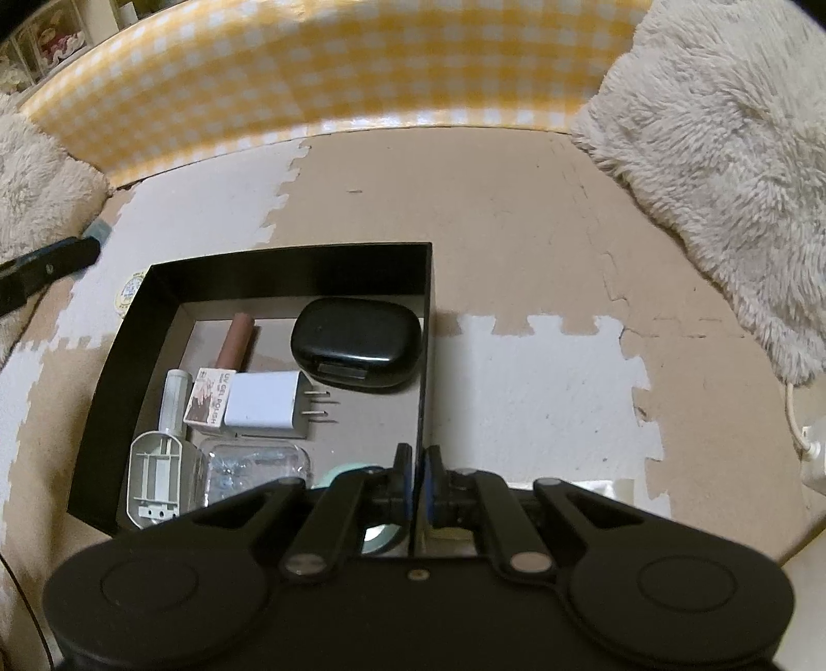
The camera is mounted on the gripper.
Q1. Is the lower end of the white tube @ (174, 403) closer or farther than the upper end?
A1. Closer.

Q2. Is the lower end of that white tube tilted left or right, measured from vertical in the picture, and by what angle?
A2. 8° left.

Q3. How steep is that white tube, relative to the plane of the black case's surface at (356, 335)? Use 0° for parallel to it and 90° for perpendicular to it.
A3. 1°.

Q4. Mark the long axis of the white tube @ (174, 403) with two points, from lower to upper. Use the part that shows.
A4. (169, 437) and (179, 369)

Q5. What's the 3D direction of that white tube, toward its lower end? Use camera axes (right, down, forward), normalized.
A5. x=0.09, y=0.86, z=-0.50

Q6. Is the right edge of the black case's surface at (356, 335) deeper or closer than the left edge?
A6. Closer.

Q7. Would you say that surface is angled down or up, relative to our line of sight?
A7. Up.

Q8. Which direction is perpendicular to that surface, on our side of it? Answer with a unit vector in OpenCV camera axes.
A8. x=-0.10, y=-0.48, z=-0.87

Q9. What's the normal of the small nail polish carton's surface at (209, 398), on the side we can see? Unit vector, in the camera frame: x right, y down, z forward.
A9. x=-0.10, y=-0.51, z=-0.85

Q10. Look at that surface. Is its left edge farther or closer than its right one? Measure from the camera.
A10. Farther.

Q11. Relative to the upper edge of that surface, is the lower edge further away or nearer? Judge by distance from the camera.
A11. Nearer.

